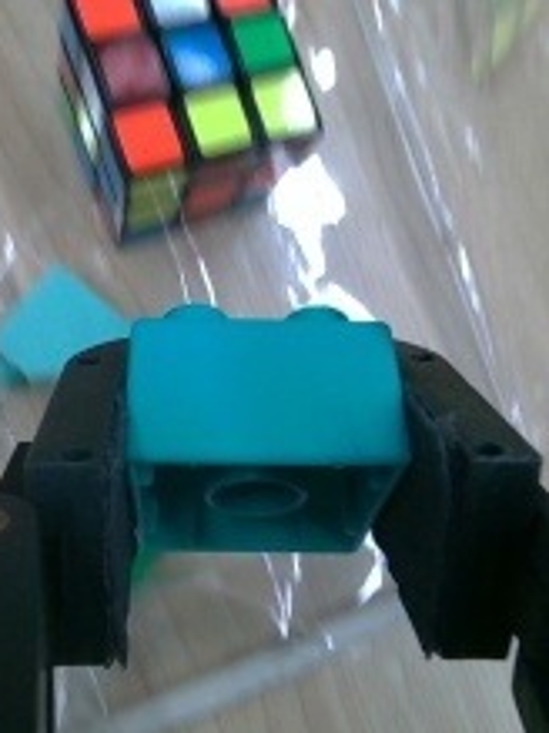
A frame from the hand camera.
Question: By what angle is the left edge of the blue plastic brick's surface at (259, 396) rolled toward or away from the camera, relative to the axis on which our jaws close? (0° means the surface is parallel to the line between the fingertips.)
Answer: 4 deg away from the camera.

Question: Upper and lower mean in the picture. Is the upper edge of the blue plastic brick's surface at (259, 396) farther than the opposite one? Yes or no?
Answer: Yes.

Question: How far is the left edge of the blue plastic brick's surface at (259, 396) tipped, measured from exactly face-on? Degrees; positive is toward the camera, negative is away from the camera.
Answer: 2

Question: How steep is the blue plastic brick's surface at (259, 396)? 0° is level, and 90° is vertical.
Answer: 29 deg.

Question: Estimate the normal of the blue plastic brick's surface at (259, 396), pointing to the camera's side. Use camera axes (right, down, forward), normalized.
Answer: (0.04, -0.55, -0.84)

